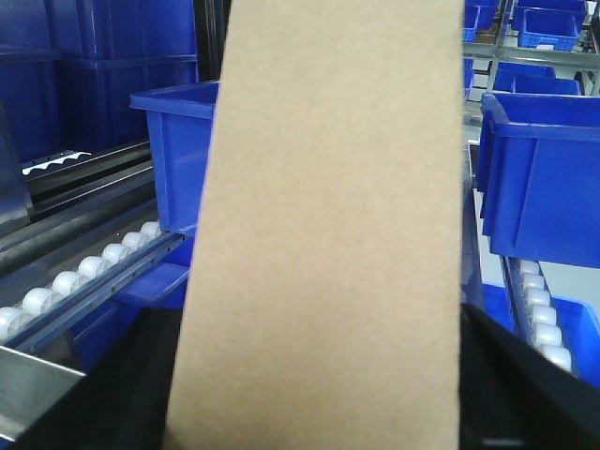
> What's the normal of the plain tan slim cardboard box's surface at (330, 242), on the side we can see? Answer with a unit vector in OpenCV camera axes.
(-0.10, -0.13, -0.99)
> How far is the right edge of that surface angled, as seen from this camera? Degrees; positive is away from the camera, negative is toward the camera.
-2
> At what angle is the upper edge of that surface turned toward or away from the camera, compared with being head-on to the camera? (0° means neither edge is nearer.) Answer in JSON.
{"direction": "away", "degrees": 5}
